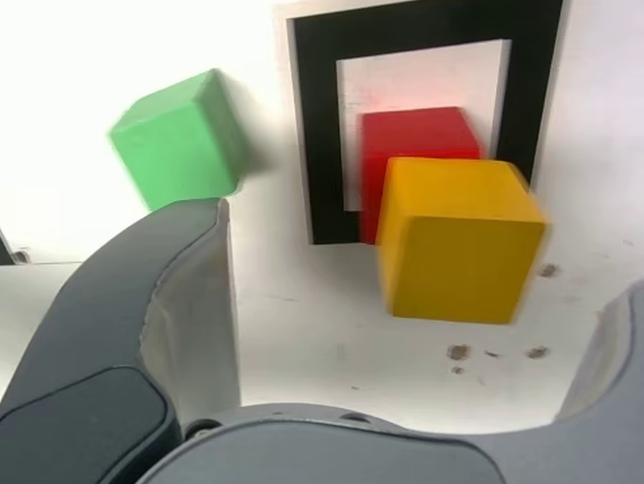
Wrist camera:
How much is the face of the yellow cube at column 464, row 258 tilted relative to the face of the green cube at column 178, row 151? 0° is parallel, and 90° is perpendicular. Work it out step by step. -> Normal (right, down, forward): x=0.01, y=0.57, z=-0.82
Other normal: x=0.02, y=0.55, z=-0.84
Result: 2 degrees
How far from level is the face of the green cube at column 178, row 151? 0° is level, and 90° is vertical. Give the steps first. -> Normal (right, down, forward): x=0.02, y=0.55, z=-0.84
Up: x=0.00, y=0.56, z=-0.83
Result: 2 degrees
